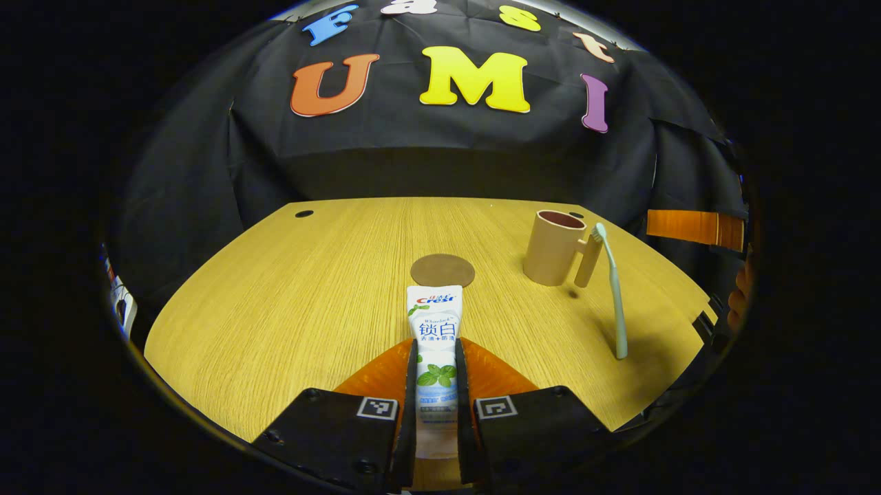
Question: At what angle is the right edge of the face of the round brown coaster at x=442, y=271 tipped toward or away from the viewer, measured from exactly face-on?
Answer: away by 3 deg

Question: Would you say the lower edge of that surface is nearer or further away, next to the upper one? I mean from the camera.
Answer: nearer

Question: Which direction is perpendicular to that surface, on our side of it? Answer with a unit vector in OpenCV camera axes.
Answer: [0.03, -0.86, -0.52]

